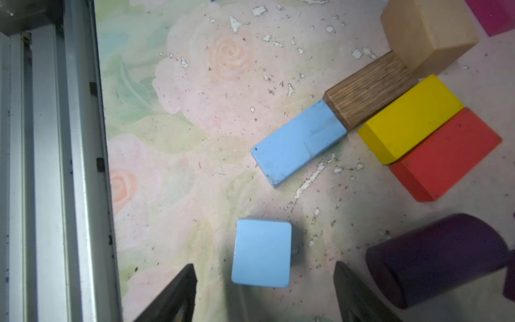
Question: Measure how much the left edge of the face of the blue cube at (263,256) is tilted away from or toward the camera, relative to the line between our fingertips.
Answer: away from the camera by 3 degrees

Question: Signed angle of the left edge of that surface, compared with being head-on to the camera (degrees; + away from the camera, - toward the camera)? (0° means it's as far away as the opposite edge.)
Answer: 3

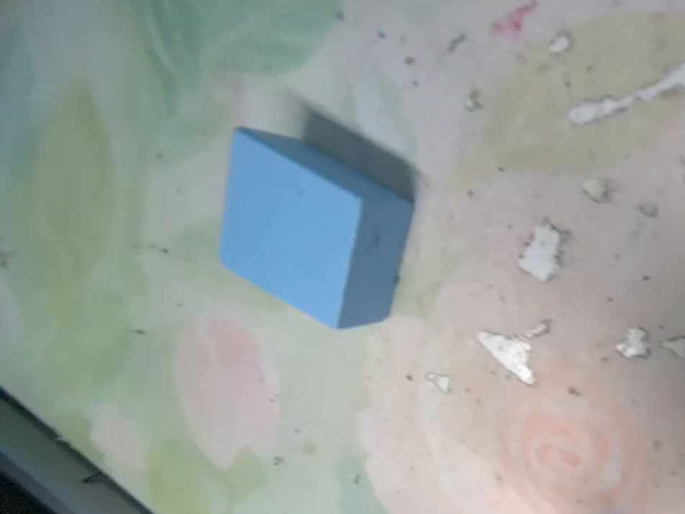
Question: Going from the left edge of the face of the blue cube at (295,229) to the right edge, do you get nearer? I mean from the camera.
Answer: yes

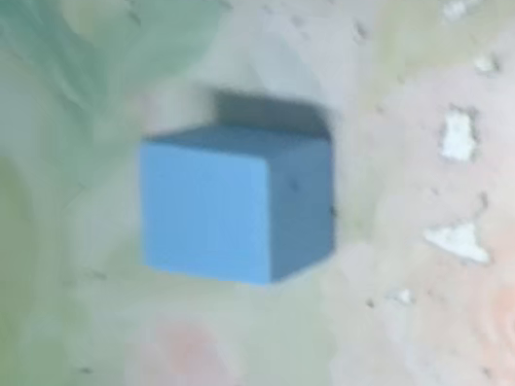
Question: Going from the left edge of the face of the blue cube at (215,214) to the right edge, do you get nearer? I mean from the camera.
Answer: yes

